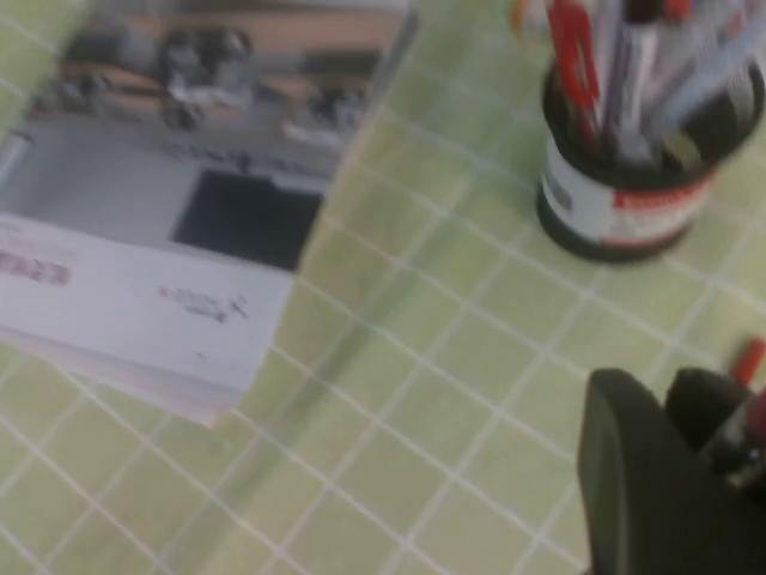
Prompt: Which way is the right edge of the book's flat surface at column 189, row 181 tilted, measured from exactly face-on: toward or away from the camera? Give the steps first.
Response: Normal (right, down, forward): x=-0.12, y=-0.41, z=-0.90
Result: Toward the camera

